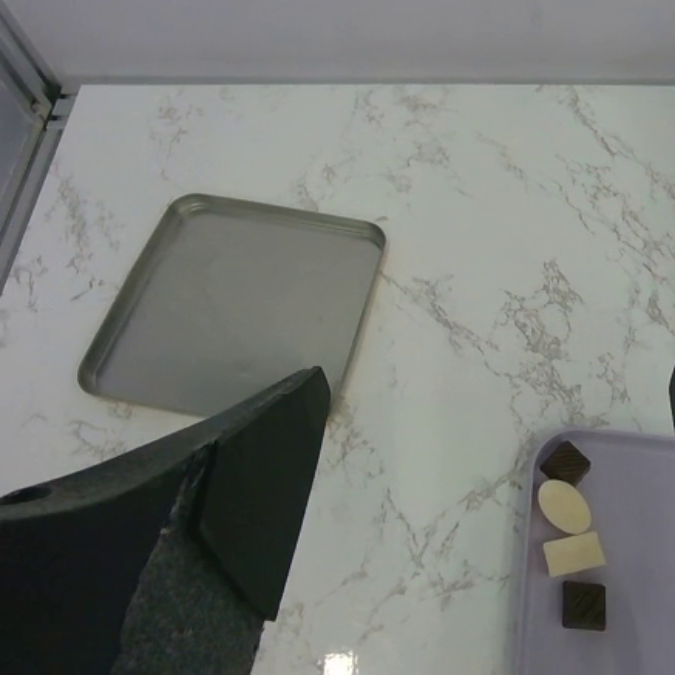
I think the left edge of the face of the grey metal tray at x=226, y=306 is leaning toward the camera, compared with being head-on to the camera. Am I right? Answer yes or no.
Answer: no
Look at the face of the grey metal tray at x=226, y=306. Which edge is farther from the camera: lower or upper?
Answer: upper
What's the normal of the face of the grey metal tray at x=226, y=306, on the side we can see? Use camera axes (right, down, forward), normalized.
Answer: x=-0.16, y=-0.46, z=-0.87
